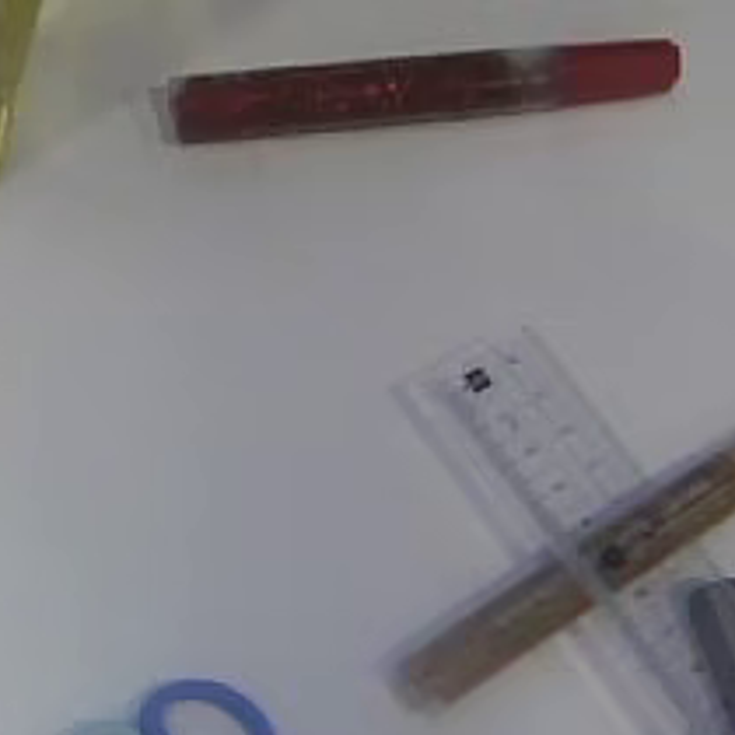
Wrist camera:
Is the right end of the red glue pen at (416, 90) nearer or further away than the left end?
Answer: Further away
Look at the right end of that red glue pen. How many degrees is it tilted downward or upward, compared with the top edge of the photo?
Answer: Up by 5 degrees
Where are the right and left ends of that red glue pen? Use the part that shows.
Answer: (681, 65) and (169, 113)
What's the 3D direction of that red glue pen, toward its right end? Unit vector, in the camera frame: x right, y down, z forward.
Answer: (0.89, -0.09, 0.44)
